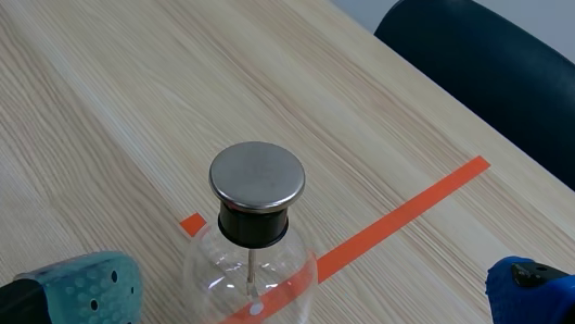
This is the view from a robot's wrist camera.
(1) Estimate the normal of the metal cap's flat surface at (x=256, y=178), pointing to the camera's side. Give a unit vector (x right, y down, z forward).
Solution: [0.07, -0.72, -0.69]
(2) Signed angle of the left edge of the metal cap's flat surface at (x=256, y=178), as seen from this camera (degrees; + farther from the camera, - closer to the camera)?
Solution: -1
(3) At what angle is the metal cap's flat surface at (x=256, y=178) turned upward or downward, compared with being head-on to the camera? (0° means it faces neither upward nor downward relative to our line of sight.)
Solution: 44° upward.
